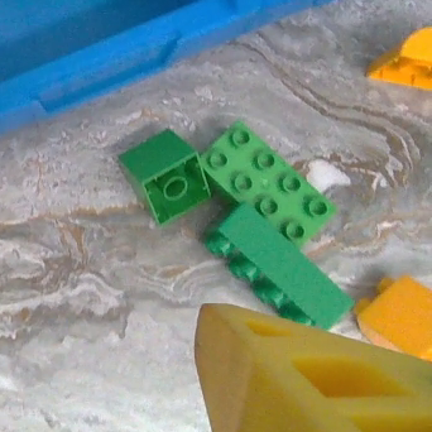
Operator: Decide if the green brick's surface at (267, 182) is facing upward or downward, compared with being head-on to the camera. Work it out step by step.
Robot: Normal (right, down, forward): x=0.24, y=-0.08, z=-0.97
Result: Up.
